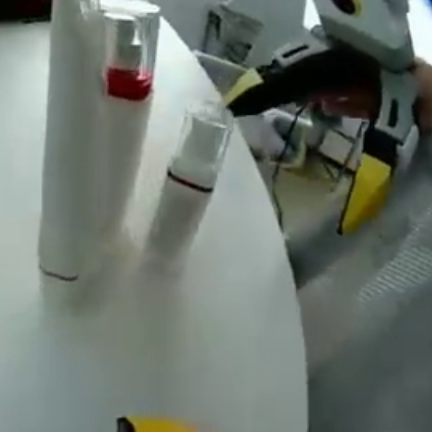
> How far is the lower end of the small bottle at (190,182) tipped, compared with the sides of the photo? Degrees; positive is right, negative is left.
-19
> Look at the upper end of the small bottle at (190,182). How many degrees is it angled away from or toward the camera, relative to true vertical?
away from the camera by 6°
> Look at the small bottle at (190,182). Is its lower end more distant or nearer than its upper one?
more distant
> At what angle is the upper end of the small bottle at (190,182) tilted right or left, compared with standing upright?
0°
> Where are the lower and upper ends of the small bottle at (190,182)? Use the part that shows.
(158,259) and (213,103)
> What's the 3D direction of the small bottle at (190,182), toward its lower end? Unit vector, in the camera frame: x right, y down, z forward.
(-0.41, 0.77, 0.49)
